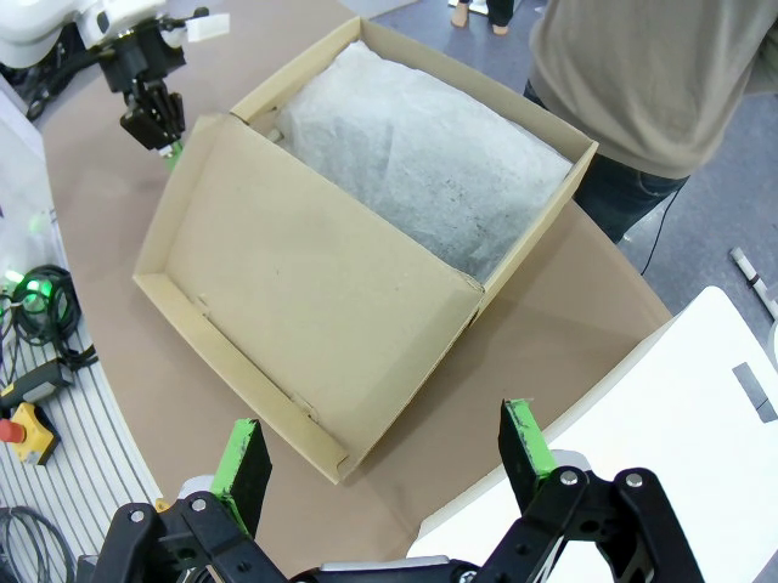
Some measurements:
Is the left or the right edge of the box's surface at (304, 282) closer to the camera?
Right

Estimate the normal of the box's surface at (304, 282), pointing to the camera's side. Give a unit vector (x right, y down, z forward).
x=-0.39, y=0.12, z=-0.91

